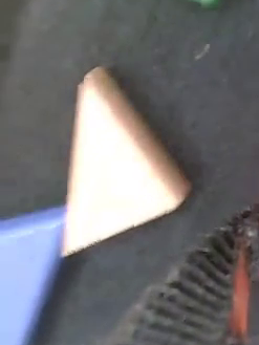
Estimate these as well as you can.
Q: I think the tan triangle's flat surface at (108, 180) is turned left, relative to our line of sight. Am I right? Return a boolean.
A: true
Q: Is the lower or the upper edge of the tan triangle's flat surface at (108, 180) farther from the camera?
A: lower
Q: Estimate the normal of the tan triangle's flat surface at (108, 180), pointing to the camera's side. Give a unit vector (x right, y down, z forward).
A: (-0.34, 0.43, -0.84)
